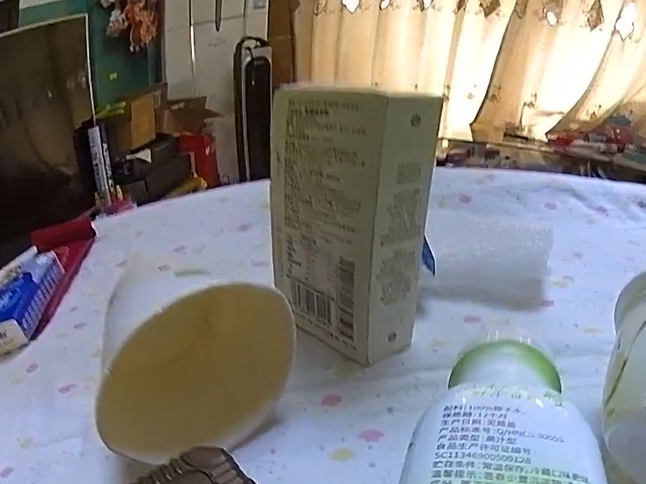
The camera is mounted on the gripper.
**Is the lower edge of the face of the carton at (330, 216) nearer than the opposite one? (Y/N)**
N

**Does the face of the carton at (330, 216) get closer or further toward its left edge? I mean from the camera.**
Further.

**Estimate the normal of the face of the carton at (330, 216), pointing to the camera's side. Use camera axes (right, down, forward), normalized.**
[-0.78, 0.22, -0.58]

